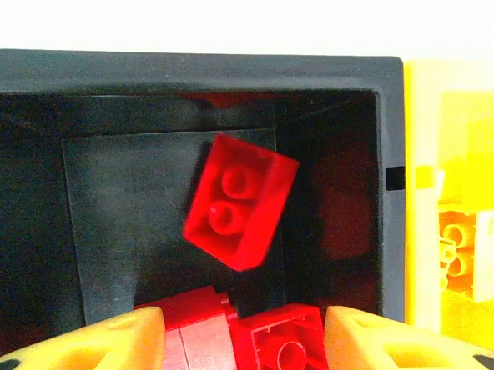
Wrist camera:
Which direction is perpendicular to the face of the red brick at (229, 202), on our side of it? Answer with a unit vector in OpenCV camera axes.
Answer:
x=-0.48, y=-0.11, z=-0.87
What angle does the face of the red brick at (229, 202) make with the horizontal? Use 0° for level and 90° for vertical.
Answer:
45°
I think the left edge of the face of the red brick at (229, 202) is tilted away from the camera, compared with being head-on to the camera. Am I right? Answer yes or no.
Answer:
Yes
